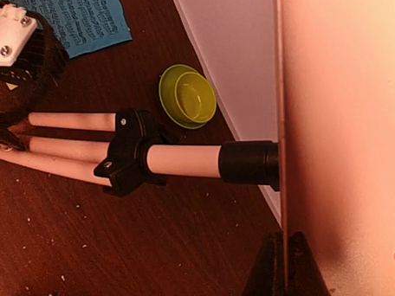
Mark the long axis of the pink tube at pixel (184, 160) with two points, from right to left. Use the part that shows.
(220, 161) and (147, 159)
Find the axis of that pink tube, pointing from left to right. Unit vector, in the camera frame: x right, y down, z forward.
x=0.88, y=-0.01, z=-0.48
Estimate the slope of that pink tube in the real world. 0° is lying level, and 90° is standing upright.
65°
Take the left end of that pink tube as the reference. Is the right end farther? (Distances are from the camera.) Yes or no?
no
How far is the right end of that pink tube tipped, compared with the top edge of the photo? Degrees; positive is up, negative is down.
-1
